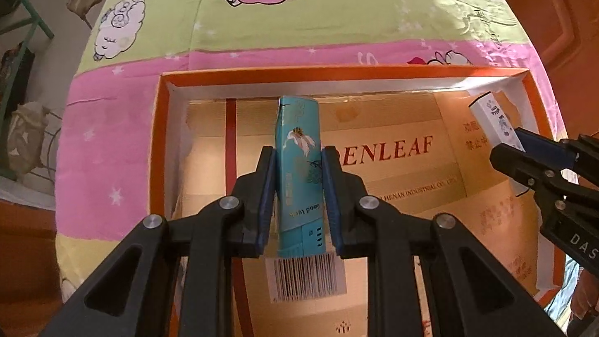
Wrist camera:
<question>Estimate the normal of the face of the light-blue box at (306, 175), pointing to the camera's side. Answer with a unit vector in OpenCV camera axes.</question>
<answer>[0.17, -0.22, -0.96]</answer>
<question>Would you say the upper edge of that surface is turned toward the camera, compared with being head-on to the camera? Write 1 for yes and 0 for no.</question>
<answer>0</answer>
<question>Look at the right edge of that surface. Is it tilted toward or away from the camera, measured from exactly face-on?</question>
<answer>away from the camera</answer>
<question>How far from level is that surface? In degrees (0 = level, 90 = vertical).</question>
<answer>4°</answer>
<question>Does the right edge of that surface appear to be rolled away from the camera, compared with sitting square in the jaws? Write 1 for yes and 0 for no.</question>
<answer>1</answer>
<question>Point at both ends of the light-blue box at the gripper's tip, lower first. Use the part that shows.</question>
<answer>(303, 257) and (296, 96)</answer>
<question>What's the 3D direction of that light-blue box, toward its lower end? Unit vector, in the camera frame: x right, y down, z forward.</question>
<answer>[0.04, 0.98, -0.21]</answer>
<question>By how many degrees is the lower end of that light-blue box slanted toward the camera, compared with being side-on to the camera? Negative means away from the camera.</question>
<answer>11</answer>
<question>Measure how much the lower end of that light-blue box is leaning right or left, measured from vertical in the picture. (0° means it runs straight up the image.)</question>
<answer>2° right</answer>
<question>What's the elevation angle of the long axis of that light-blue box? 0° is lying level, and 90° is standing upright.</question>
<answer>2°</answer>
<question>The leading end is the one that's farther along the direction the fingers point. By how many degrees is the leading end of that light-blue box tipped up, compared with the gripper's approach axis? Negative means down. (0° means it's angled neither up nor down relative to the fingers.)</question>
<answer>45</answer>
